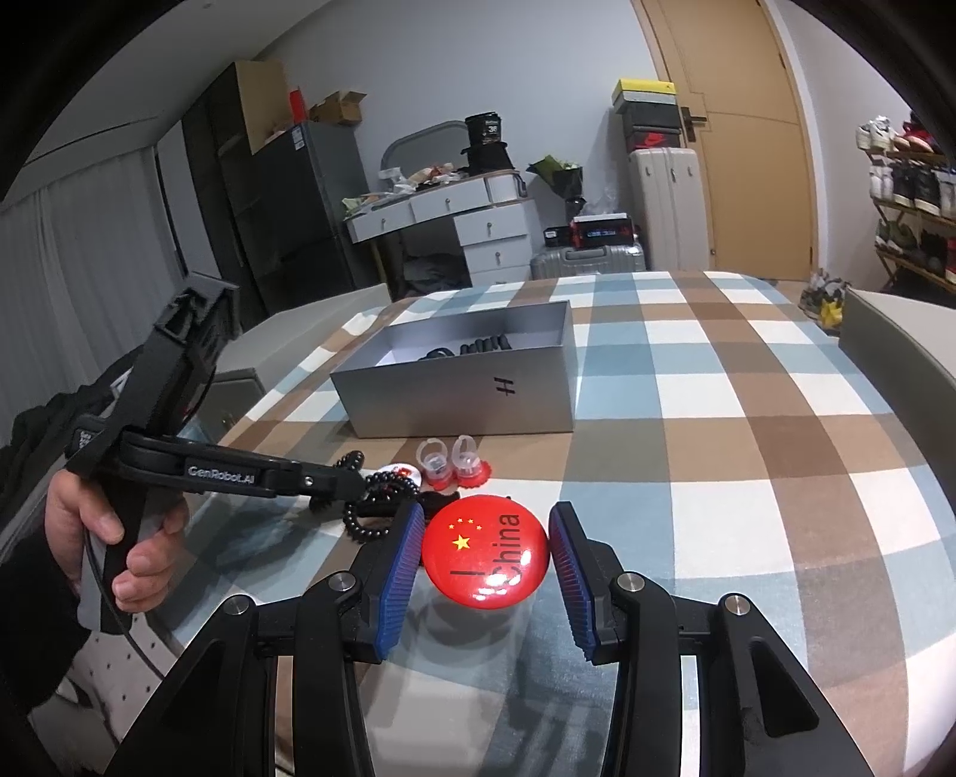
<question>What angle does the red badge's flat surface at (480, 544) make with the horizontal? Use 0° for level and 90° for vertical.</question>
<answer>15 degrees</answer>
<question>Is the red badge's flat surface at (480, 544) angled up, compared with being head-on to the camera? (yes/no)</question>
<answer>Yes</answer>
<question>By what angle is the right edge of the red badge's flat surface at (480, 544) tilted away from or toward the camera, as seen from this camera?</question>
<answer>Away by 2 degrees</answer>
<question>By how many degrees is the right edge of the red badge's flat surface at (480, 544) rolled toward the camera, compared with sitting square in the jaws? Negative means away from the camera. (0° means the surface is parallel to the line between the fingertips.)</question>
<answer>-2</answer>
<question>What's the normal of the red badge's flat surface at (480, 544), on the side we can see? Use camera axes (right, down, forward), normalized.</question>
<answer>[0.02, -0.83, -0.56]</answer>
